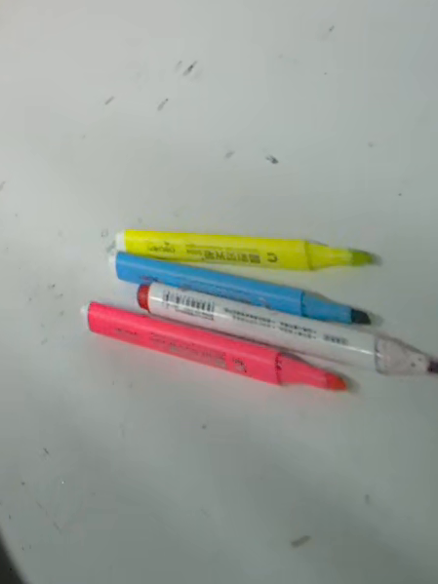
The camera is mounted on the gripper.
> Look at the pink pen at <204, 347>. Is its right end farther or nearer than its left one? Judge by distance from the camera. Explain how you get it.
Ends: right <346, 385>; left <83, 314>
Axis, left to right (right, down, forward): [0.96, 0.11, -0.25]
Result: Nearer.
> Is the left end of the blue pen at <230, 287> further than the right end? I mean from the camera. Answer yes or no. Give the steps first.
Ends: left <113, 261>; right <370, 318>
Axis, right to left (right, down, forward): [-0.95, -0.12, 0.27]
Result: Yes.
